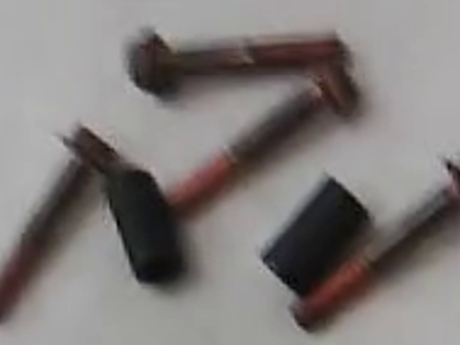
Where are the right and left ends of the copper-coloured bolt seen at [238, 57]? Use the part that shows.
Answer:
[346, 46] and [128, 68]
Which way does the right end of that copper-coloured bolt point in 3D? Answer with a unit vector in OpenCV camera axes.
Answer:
(0.88, -0.07, -0.46)
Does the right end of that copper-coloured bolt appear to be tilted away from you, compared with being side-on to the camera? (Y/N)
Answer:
N
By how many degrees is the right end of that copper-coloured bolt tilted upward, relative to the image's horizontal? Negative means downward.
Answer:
6
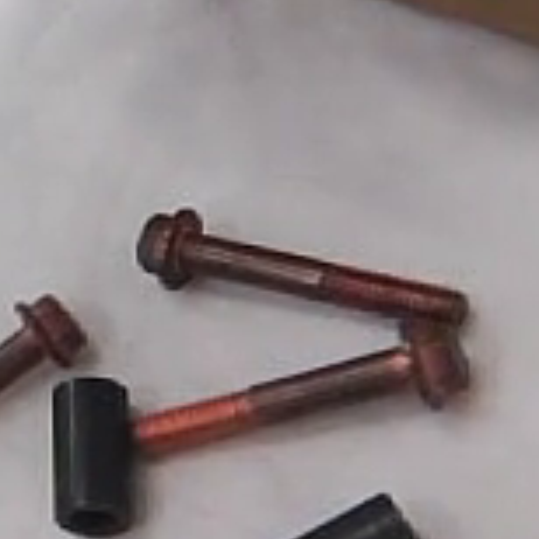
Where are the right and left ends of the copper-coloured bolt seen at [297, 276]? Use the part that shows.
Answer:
[466, 315] and [139, 239]
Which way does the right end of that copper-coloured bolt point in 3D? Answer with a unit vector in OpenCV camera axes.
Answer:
(0.87, 0.21, -0.44)
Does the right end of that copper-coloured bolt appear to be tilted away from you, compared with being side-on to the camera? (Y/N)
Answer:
N
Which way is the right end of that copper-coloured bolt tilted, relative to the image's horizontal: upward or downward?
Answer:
down
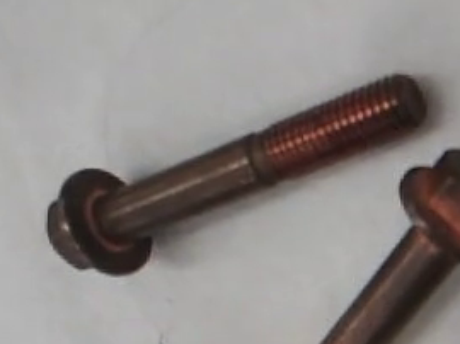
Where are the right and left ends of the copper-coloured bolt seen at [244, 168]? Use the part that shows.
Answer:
[421, 93] and [53, 247]
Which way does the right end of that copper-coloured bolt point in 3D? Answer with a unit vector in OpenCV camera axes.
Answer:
(0.74, -0.33, -0.59)
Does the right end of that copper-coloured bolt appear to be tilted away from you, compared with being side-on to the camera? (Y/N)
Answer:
N
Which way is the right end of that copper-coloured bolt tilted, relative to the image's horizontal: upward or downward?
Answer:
up
